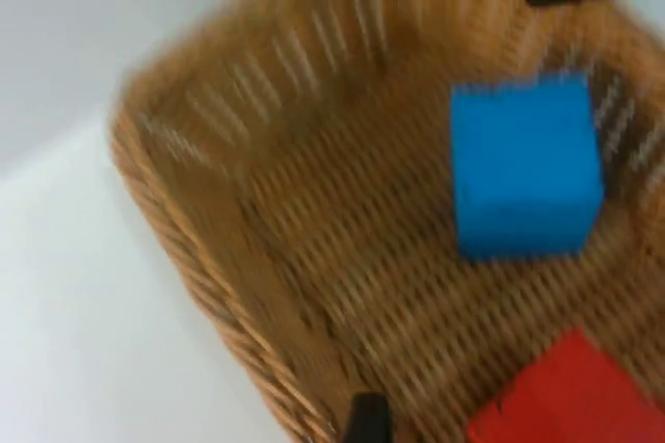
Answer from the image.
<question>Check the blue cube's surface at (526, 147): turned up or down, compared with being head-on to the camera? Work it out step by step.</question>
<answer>Normal (right, down, forward): [-0.23, -0.36, -0.90]
Result: Up</answer>
